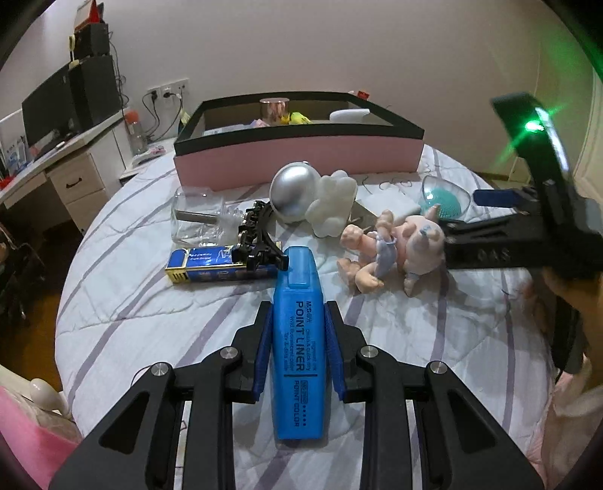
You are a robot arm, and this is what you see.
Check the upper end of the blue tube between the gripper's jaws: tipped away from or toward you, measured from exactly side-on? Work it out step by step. Ends: upper (301, 246); lower (298, 439)
Axis, lower to upper (right, down, forward): [0.01, -0.78, 0.62]
Result: away
